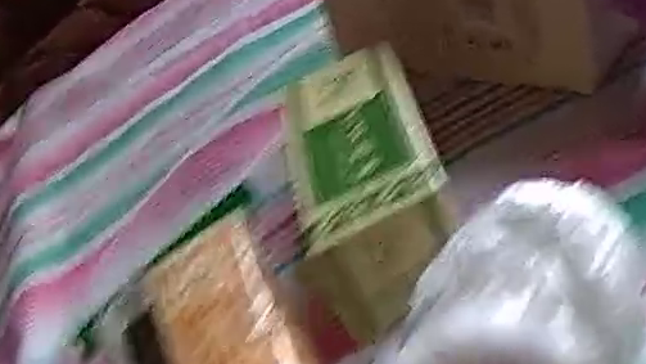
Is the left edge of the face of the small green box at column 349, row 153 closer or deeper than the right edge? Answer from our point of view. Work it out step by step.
Normal (right, down, forward): [-0.36, -0.72, -0.59]
Result: deeper

